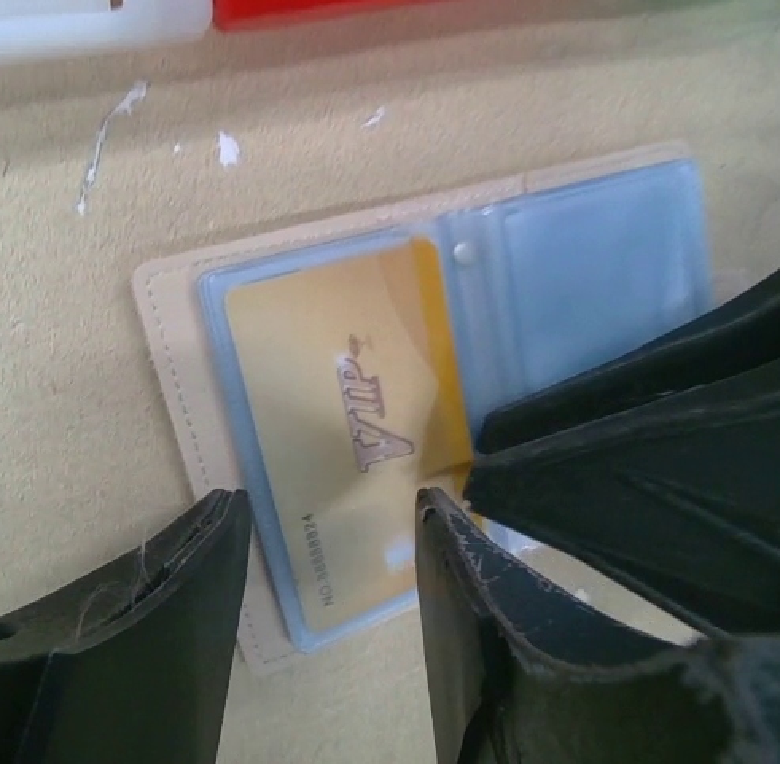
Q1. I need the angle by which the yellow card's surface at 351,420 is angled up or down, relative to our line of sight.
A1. Down by 11°.

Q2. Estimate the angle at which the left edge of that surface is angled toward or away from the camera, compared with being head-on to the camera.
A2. Toward by 20°.

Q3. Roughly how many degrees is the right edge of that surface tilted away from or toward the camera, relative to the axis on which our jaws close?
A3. Away by 20°.

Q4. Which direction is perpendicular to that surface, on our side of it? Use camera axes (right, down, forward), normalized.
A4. (0.38, 0.13, -0.91)

